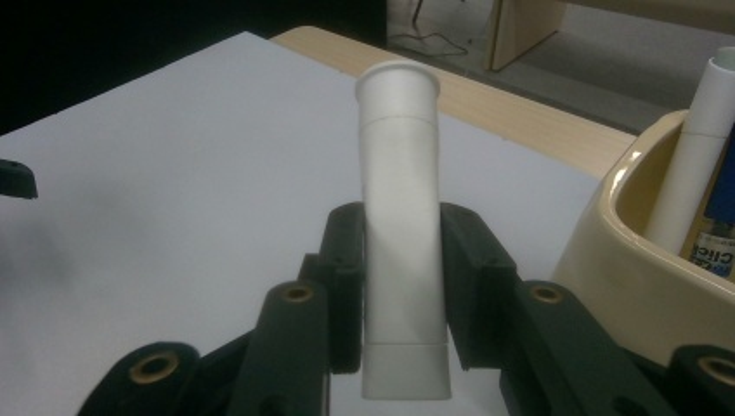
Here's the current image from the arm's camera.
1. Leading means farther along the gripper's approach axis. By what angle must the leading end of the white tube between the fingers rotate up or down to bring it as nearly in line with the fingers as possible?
turn it 52° down
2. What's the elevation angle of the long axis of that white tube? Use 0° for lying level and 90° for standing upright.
23°
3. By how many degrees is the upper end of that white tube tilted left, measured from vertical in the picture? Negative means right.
2
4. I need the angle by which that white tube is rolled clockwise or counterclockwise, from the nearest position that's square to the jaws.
0°
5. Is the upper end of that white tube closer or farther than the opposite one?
farther
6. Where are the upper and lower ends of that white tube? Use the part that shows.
(397, 60) and (406, 400)
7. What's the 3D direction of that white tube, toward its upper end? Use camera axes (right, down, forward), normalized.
x=0.00, y=-0.94, z=0.34
